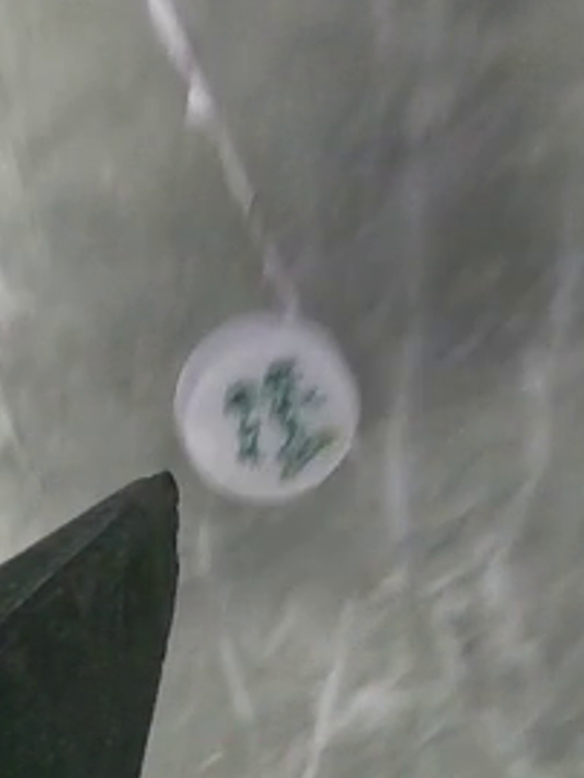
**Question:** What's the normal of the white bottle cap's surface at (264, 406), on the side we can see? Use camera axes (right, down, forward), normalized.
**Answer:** x=0.18, y=0.33, z=-0.93

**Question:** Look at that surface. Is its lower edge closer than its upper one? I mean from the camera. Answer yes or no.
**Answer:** no

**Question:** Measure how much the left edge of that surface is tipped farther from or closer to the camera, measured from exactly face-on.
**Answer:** closer by 10 deg

